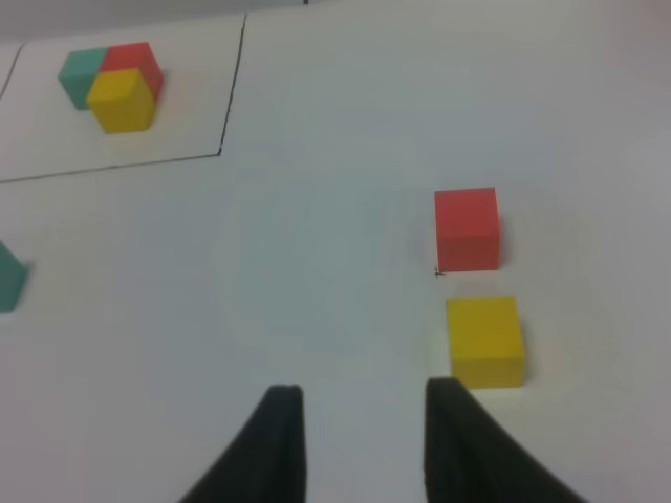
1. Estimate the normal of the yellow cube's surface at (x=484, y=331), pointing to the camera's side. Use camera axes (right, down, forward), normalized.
(-0.15, -0.62, -0.77)
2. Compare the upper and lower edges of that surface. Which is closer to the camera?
The lower edge.
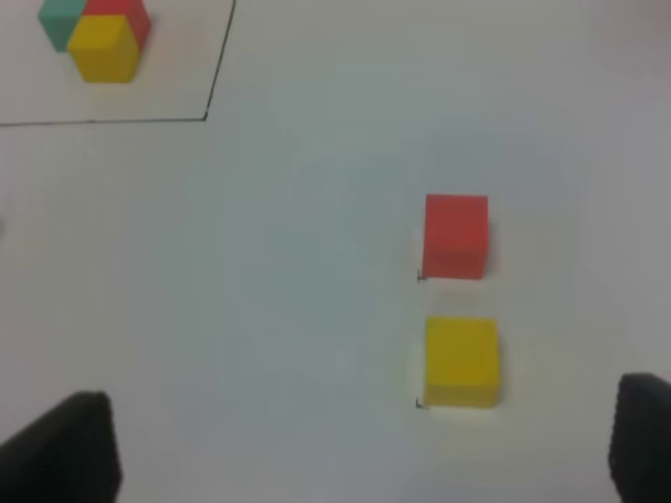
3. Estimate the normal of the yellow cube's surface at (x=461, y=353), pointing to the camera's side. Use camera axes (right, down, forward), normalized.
(-0.06, -0.52, -0.85)
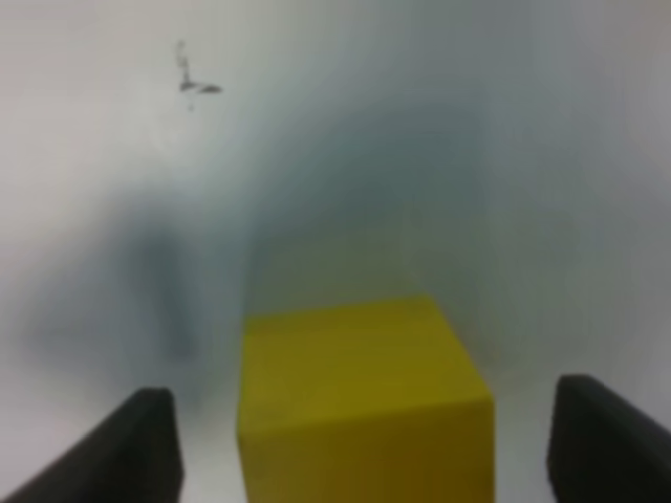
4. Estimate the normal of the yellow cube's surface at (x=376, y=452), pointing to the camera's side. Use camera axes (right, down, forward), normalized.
(0.13, 0.28, -0.95)
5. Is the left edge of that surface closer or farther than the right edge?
Closer.
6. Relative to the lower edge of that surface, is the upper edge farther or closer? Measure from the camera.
Closer.
